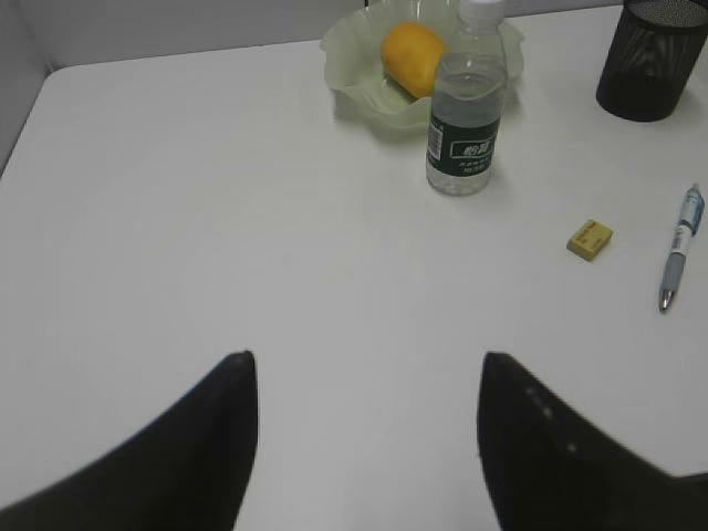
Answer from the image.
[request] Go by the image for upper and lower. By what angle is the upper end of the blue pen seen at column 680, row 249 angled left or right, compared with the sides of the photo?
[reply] 17° right
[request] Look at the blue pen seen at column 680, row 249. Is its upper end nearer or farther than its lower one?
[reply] farther
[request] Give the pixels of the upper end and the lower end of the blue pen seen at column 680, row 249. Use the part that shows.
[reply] column 699, row 184 and column 661, row 312
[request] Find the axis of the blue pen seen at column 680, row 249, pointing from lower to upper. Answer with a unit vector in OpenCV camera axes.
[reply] [0.52, -0.69, 0.51]
